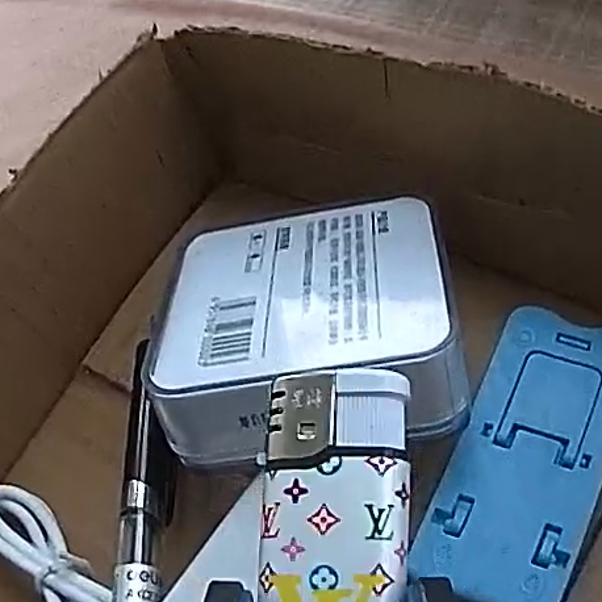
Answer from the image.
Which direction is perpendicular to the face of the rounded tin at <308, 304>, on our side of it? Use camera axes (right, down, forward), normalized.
x=-0.25, y=-0.76, z=-0.60
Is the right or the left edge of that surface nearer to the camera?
The right edge
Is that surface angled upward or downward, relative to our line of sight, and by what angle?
51° upward
